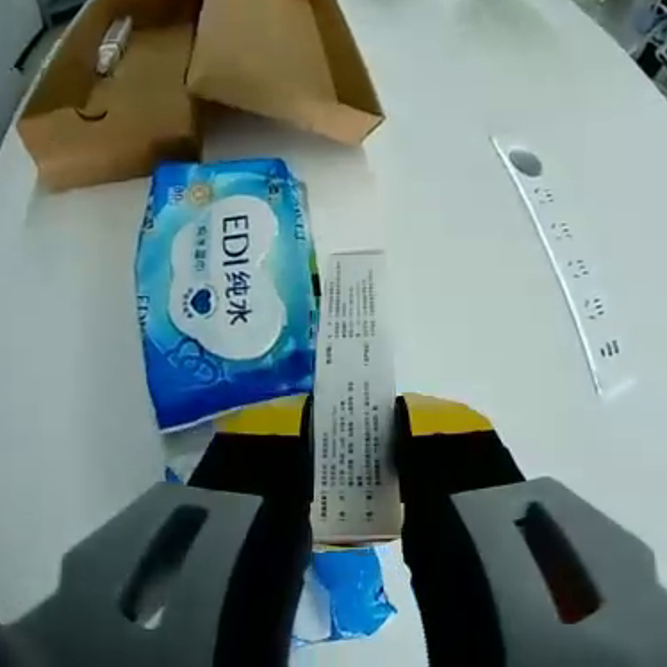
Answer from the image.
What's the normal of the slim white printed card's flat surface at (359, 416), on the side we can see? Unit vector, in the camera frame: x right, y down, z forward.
[-0.11, -0.55, -0.83]
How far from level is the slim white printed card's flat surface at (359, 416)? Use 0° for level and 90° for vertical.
22°
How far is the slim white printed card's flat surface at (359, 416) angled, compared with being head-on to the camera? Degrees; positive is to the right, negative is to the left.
-3
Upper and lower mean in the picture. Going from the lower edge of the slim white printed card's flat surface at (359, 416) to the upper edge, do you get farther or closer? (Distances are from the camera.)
Farther
